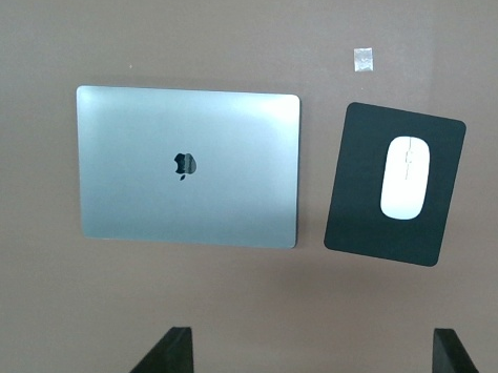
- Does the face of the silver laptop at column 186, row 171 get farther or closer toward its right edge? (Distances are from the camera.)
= closer
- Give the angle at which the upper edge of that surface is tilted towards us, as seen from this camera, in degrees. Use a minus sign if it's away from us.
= 7
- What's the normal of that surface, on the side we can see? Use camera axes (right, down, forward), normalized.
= [-0.24, 0.15, -0.96]
